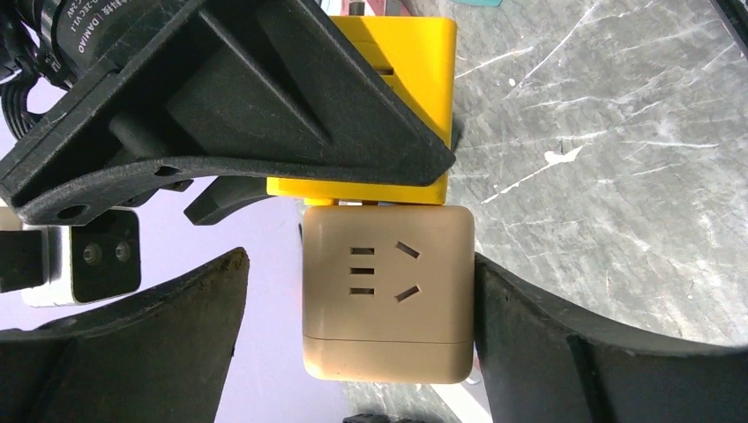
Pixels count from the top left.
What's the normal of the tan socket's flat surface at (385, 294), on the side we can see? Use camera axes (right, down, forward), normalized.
(-0.06, 0.01, -1.00)
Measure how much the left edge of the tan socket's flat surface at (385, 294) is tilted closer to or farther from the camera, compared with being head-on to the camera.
Farther from the camera by 2 deg
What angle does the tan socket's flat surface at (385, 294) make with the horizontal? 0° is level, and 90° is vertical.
54 deg
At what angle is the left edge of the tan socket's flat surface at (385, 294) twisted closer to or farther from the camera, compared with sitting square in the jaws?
Farther from the camera by 4 deg
